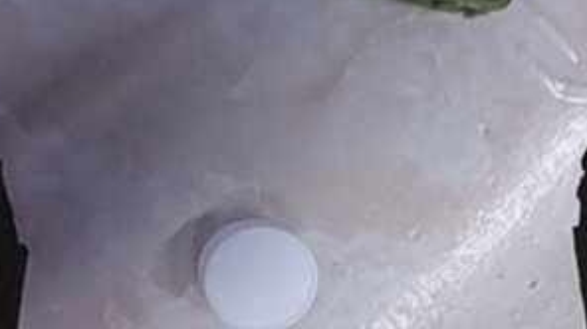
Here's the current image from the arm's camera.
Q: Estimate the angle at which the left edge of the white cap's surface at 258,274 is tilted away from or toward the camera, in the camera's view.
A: Toward by 11°
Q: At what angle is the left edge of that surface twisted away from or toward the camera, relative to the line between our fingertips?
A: Toward by 14°
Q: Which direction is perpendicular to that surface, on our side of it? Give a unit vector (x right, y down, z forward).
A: x=0.24, y=0.04, z=-0.97
